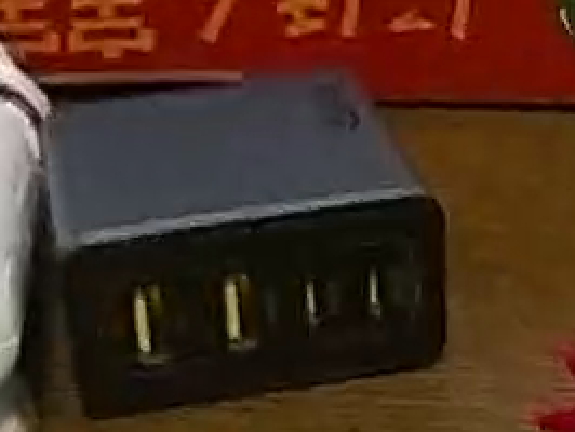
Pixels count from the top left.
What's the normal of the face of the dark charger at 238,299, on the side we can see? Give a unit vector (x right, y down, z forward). (0.17, 0.38, -0.91)
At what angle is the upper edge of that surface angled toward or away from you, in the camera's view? 26° toward me
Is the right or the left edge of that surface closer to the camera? the left edge
